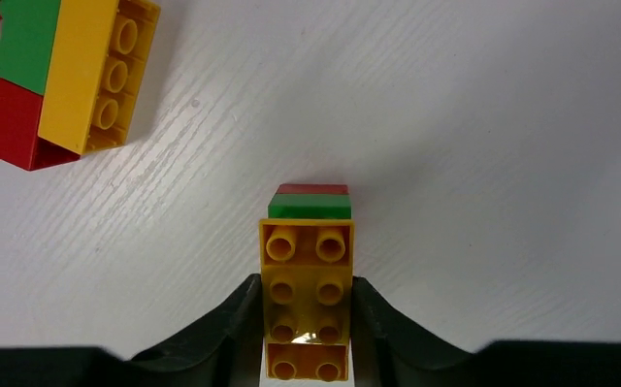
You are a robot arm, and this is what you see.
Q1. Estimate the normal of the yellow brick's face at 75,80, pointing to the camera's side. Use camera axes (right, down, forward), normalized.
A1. x=-0.05, y=0.23, z=-0.97

